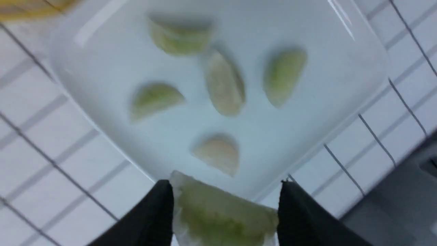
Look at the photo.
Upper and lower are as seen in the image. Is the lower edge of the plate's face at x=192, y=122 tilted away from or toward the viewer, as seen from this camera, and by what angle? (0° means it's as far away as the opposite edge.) away by 6°
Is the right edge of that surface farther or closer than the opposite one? farther
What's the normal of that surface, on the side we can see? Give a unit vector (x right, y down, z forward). [0.23, 0.11, -0.97]
